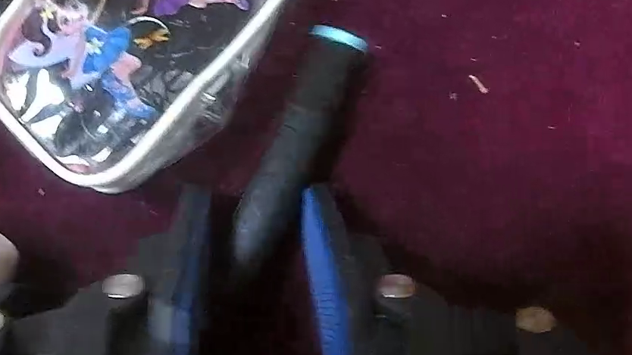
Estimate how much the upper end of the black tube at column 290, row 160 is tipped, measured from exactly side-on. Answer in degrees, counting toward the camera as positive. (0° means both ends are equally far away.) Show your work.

Ends: upper column 343, row 30; lower column 233, row 287
Axis, lower to upper (right, down, forward): [0.36, -0.90, 0.23]
Result: -15

